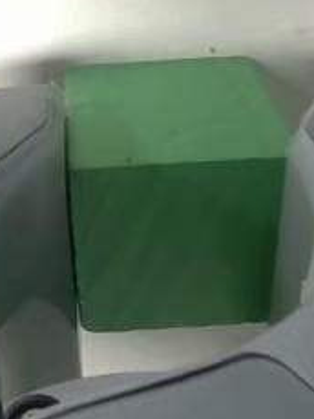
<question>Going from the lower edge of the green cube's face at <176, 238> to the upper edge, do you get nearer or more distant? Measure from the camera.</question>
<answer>Nearer.</answer>
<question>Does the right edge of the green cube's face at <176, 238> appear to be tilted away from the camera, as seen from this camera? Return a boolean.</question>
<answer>True</answer>
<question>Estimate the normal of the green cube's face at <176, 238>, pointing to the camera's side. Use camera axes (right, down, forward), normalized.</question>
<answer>[0.10, 0.49, -0.87]</answer>
